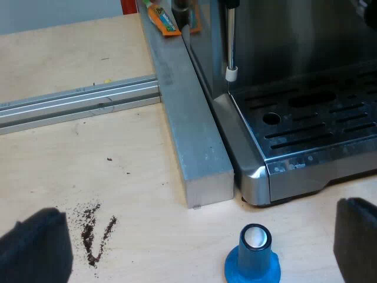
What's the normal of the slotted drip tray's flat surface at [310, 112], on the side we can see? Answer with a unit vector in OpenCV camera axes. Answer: (-0.07, -0.69, -0.72)
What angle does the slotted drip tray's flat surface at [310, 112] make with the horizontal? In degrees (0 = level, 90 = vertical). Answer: 1 degree
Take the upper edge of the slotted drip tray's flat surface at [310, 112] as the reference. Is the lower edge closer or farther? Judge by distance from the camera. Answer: closer
